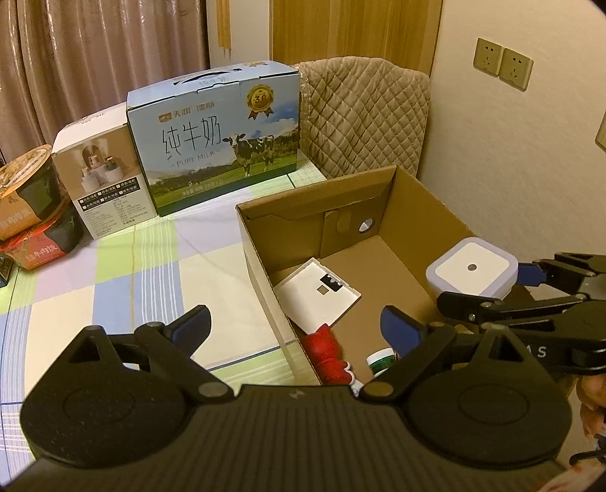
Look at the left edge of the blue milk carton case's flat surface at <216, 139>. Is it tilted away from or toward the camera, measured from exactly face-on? Toward.
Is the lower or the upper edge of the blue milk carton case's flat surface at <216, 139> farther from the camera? The lower edge.
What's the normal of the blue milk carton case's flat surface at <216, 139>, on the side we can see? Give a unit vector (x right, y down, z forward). [0.51, 0.66, -0.56]
